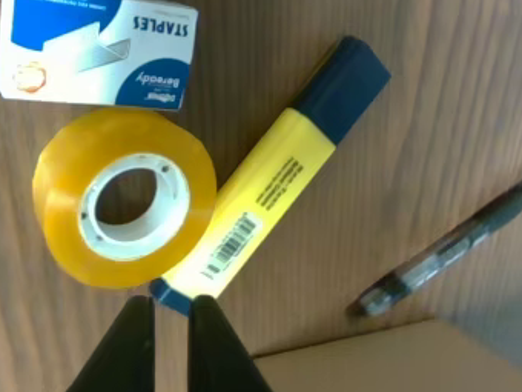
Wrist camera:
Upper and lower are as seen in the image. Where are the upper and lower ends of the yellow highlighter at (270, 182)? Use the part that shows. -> (370, 47) and (173, 313)
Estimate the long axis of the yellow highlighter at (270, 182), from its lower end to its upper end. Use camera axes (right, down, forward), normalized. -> [0.59, -0.80, 0.02]
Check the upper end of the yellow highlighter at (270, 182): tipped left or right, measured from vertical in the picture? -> Right.
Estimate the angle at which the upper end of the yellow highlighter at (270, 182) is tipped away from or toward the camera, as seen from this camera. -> 3 degrees away.
